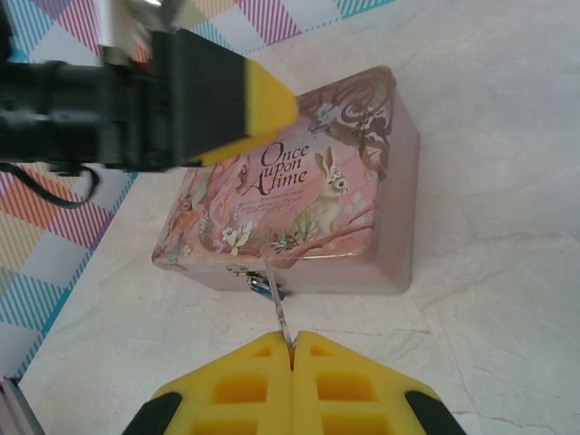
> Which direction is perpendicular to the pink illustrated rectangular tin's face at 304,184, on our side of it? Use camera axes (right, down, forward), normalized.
x=-0.57, y=-0.47, z=-0.68
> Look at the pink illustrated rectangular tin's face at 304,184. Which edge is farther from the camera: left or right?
the left edge
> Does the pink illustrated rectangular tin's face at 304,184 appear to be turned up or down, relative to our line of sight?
up
